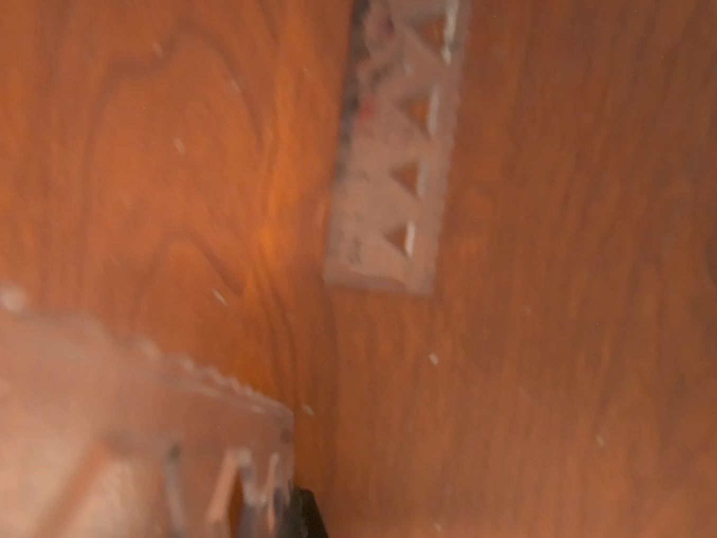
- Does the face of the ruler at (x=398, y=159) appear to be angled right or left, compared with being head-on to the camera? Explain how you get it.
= Normal (right, down, forward): [0.33, 0.00, -0.94]
Result: right
